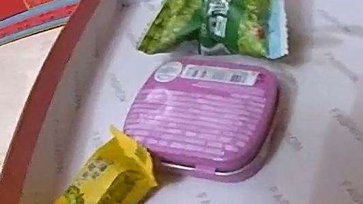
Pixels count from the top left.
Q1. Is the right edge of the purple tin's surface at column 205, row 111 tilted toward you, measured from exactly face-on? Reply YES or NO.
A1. YES

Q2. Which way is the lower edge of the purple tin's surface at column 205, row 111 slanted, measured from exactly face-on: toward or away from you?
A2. Toward

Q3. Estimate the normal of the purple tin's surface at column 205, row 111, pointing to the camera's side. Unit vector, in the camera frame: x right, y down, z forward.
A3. x=-0.26, y=-0.62, z=-0.74

